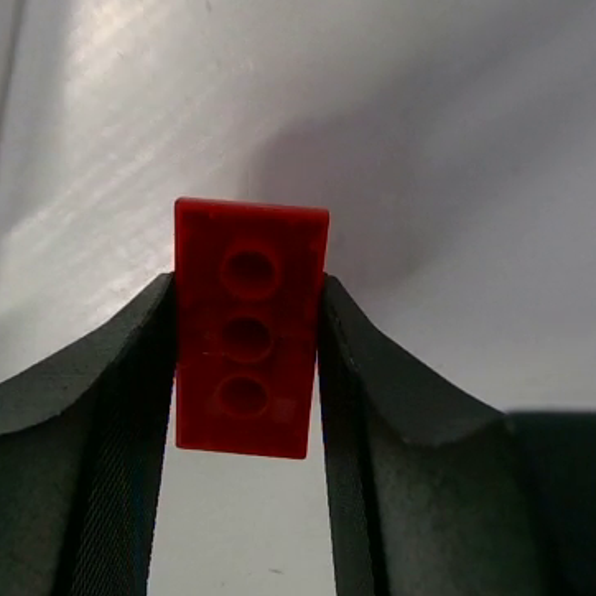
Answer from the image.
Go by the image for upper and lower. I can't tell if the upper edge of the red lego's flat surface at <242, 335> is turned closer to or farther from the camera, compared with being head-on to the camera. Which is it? Closer
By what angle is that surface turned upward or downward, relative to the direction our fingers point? 31 degrees up
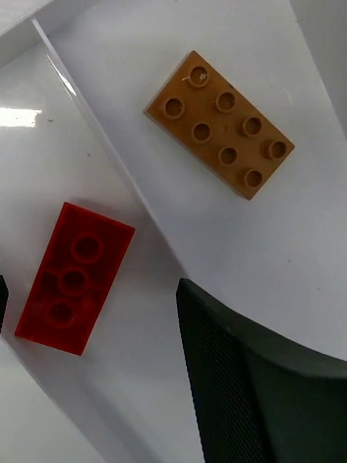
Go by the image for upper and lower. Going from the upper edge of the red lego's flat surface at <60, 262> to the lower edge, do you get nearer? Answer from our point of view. No
